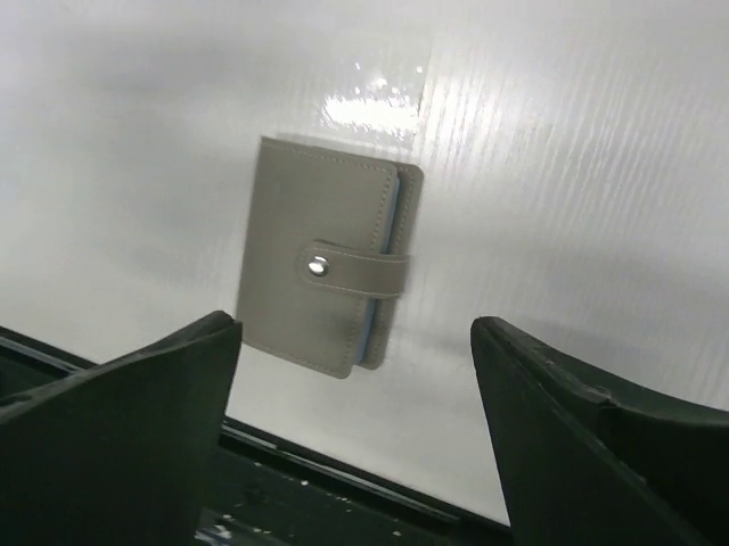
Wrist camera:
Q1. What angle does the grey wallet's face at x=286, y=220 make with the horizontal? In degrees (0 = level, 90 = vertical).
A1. 3 deg

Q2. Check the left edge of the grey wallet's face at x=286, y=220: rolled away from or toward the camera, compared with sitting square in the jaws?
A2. away

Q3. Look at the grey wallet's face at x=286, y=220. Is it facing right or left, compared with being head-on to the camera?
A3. left

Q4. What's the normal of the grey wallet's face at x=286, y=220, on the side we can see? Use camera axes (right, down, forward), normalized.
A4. x=-0.27, y=0.10, z=-0.96

